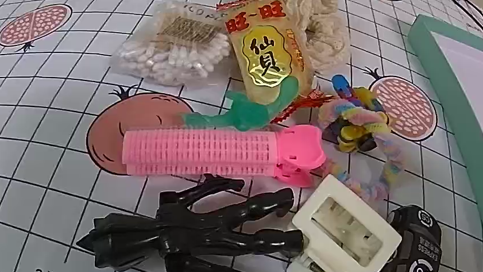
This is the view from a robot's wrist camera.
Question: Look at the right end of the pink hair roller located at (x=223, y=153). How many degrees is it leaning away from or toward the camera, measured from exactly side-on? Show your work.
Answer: Ends: right (x=325, y=160); left (x=121, y=153)
Axis, left to right (right, down, forward): (1.00, 0.04, 0.06)
Result: Away by 1 degree

